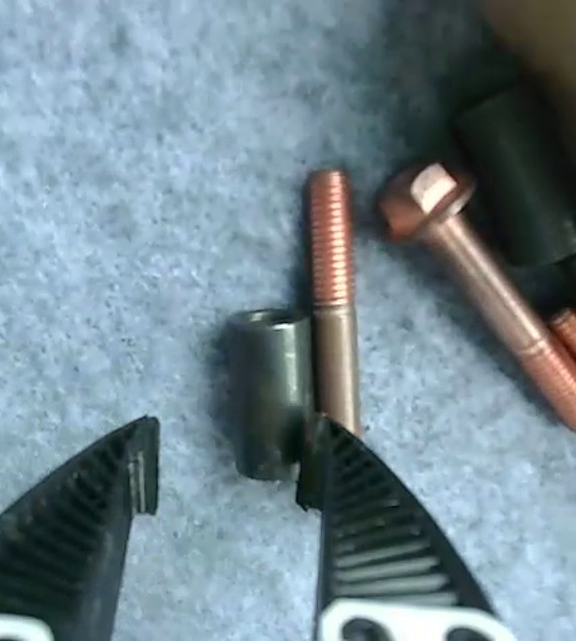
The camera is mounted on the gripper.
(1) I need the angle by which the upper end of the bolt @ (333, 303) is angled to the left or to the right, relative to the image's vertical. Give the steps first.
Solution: Ends: upper (327, 169); lower (340, 436)
Result: 3 degrees to the left
